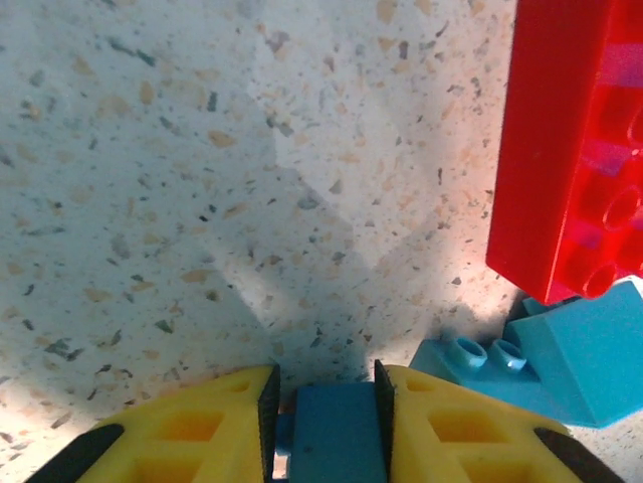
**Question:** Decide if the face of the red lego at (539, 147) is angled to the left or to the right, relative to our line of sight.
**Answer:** left

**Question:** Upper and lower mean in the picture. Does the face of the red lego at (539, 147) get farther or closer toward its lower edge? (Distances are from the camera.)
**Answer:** farther

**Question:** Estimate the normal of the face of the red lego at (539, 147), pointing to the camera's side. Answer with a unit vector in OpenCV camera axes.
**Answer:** [-0.92, 0.26, -0.29]

